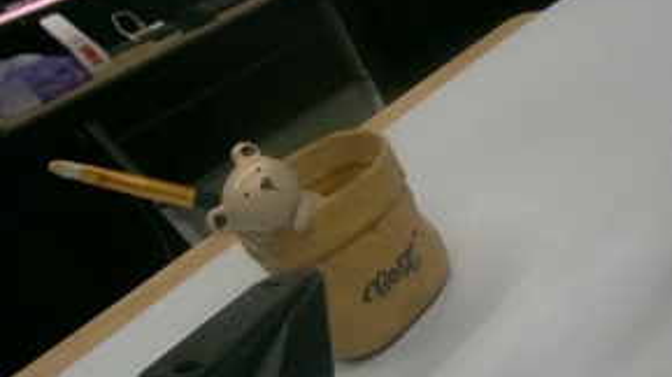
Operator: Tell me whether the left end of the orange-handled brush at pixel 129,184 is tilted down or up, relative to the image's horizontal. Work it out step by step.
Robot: Ends: left 49,165; right 197,200
Result: Up
